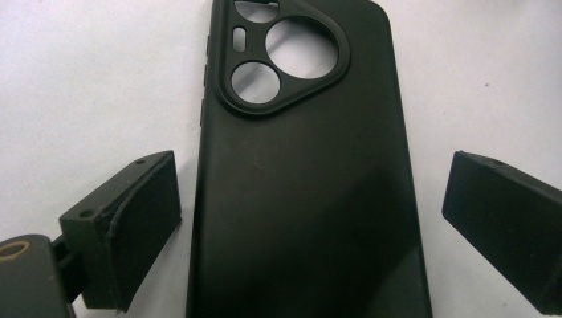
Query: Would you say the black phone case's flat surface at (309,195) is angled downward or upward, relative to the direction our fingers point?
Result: Up.
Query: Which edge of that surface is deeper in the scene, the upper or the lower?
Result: Upper.
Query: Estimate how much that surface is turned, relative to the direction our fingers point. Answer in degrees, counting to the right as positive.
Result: 11
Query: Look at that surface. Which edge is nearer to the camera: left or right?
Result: Left.
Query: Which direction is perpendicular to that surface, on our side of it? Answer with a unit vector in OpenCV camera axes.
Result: [0.16, -0.29, -0.94]
